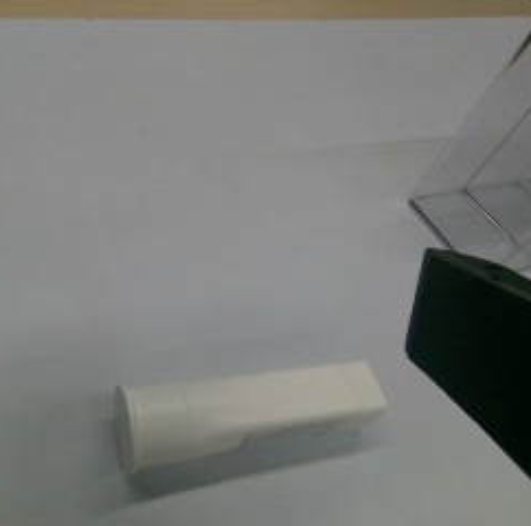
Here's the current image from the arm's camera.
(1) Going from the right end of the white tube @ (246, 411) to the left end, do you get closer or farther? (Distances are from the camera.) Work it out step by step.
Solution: Ends: left (117, 431); right (382, 390)
Axis, right to left (right, down, forward): [-0.87, 0.05, -0.50]
Result: Closer
